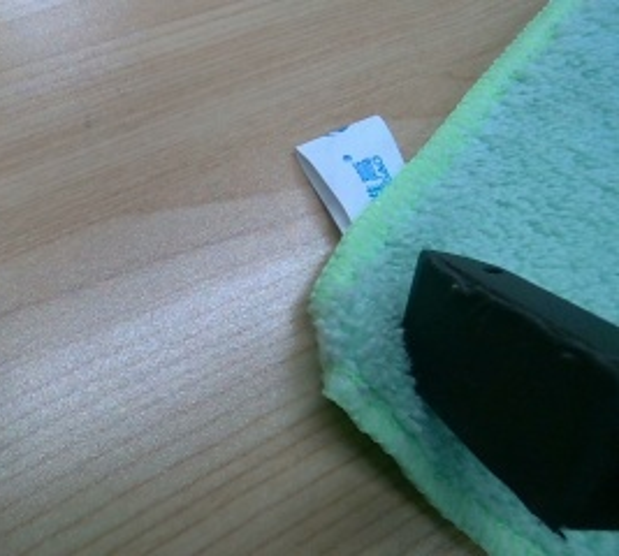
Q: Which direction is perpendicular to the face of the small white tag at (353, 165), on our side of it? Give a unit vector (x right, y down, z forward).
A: (0.34, -0.40, -0.85)
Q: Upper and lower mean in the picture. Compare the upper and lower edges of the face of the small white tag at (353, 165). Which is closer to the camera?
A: The lower edge.
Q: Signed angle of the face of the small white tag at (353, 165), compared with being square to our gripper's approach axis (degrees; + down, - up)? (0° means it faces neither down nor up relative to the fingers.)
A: -42
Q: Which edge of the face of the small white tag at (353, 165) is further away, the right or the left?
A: The right edge.
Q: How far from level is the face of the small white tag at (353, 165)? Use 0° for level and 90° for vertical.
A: 0°.
